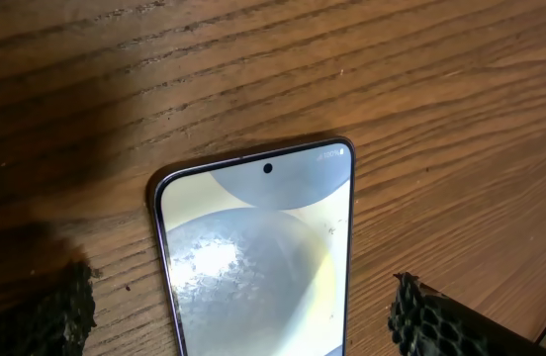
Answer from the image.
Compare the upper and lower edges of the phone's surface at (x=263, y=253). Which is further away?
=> lower
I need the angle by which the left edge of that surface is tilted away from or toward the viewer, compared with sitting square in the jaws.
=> 25° toward
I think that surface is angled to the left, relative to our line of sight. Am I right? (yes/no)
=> no
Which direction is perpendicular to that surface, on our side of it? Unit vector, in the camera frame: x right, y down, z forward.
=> [0.49, 0.29, -0.82]
